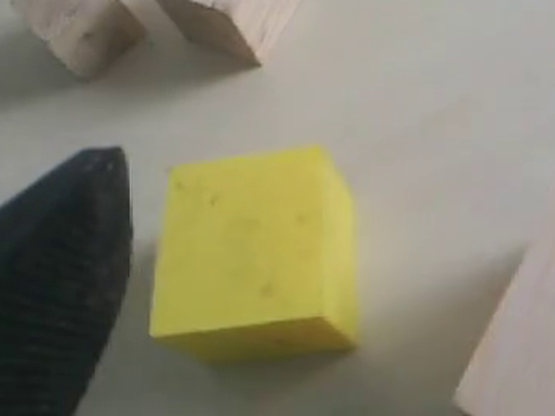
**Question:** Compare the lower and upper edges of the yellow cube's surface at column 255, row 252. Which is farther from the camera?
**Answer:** Upper.

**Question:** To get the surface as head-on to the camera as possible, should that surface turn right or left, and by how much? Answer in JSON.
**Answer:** {"turn": "right", "degrees": 17}

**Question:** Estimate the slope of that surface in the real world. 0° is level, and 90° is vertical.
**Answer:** 1°.

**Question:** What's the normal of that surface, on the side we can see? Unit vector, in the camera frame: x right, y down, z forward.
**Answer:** [-0.26, -0.33, -0.91]

